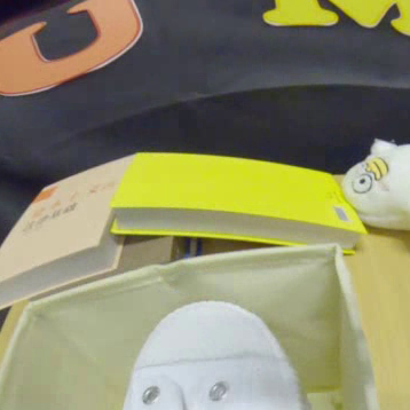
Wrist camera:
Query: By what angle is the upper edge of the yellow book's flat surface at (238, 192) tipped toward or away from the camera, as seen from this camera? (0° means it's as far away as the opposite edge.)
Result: 60° away
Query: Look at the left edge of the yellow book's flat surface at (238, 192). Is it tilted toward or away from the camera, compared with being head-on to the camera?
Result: Toward
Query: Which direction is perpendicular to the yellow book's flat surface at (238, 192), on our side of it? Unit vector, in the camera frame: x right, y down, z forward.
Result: (0.13, -0.84, -0.53)
